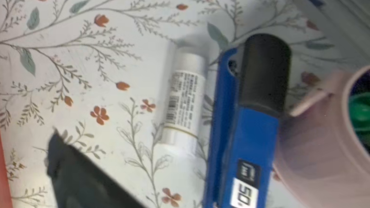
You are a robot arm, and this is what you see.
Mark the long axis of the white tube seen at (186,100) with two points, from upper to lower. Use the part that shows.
(193,48) and (178,153)

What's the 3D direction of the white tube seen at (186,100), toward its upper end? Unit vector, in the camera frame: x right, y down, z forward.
(0.21, -0.93, 0.30)

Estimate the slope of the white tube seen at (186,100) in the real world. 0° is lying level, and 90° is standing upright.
1 degree

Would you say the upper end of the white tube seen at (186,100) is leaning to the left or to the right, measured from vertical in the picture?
right

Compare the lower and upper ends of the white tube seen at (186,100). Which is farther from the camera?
upper

